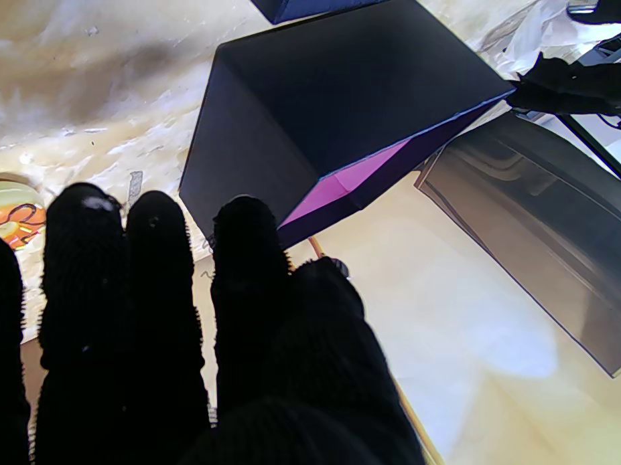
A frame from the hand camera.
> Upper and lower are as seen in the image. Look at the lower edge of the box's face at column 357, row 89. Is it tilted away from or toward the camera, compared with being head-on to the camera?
toward
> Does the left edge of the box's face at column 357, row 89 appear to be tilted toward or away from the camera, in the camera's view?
toward
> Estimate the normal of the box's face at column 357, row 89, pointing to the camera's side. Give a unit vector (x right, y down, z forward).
[0.40, -0.43, -0.81]
